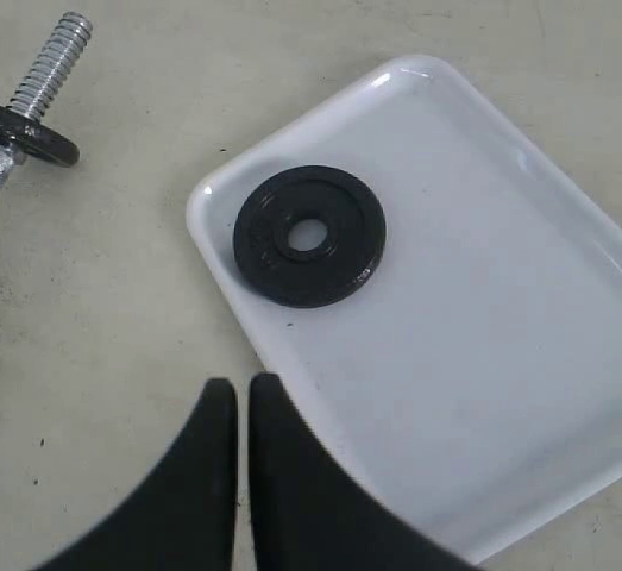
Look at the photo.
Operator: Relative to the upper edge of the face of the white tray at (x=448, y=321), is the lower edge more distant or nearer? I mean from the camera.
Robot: nearer
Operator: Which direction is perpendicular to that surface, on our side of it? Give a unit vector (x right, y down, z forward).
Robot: (-0.16, -0.35, -0.92)
